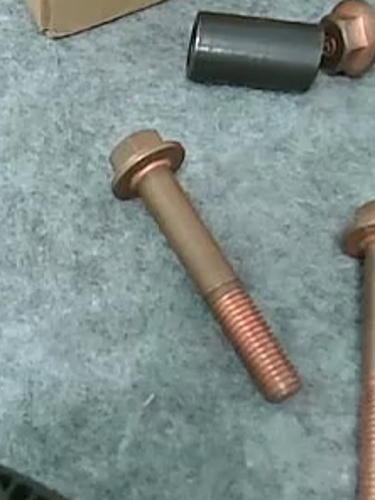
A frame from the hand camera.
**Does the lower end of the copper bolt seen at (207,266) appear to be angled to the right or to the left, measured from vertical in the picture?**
to the right

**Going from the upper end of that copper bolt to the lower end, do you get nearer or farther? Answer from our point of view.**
nearer

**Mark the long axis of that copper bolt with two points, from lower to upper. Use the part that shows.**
(290,396) and (127,137)

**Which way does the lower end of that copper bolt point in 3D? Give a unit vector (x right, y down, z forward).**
(0.50, 0.81, -0.31)

